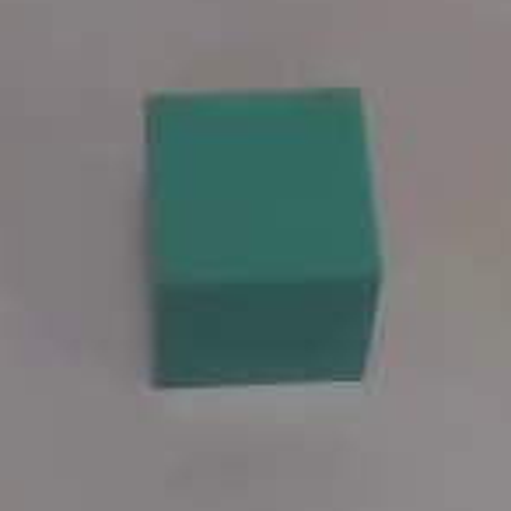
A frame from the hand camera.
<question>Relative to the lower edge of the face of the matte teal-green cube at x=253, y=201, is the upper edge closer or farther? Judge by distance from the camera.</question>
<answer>Farther.</answer>
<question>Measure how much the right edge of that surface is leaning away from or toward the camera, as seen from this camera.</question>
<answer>Away by 1 degree.</answer>
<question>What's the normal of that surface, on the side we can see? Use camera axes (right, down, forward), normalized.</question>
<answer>x=0.02, y=-0.51, z=-0.86</answer>
